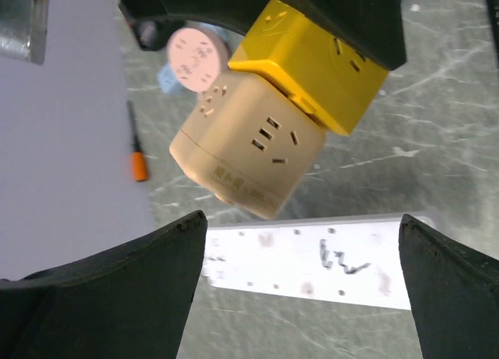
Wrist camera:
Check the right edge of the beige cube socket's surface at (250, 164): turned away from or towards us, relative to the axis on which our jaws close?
away
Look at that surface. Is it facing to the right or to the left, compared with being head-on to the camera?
right
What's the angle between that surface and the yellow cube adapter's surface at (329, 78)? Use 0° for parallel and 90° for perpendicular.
5°
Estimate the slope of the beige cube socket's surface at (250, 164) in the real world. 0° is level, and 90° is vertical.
62°
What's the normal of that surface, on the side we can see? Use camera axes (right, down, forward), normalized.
[0.33, 0.27, -0.91]
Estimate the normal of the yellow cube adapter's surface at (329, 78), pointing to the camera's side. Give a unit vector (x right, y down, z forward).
[0.40, 0.29, -0.87]
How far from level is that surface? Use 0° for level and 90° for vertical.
67°
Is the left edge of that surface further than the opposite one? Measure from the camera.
no
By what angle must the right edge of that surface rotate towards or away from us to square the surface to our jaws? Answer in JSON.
{"turn": "towards", "degrees": 35}
